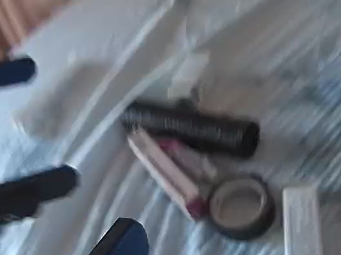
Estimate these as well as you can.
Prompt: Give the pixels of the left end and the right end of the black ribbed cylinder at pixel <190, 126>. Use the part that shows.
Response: <123, 106> and <258, 146>

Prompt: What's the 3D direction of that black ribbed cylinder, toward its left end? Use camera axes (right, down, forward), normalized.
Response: x=-0.75, y=-0.23, z=0.62

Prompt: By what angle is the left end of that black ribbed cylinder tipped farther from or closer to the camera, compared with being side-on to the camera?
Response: 37° farther from the camera.

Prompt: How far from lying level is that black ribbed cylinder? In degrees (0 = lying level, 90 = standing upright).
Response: 1°.

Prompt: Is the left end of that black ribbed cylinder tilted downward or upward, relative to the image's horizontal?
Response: Upward.

